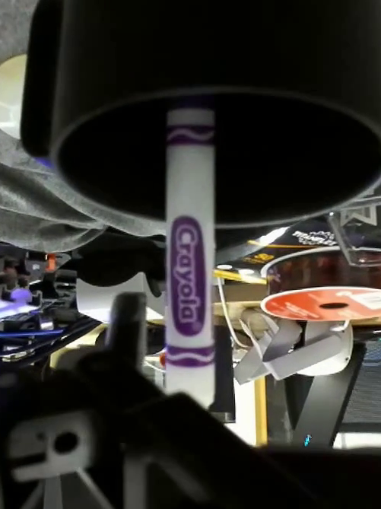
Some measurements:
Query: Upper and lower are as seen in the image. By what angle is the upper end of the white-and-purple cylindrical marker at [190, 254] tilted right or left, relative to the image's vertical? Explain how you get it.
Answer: Ends: upper [189, 101]; lower [192, 406]
Result: 0°
